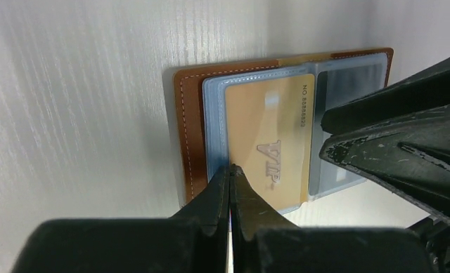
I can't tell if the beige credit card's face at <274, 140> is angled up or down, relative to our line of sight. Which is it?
down
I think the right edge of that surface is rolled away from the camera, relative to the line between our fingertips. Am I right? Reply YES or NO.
YES
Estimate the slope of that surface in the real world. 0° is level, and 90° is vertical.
2 degrees
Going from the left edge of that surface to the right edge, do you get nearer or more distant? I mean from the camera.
more distant
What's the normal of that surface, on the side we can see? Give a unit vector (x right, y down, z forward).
[0.41, 0.33, -0.85]
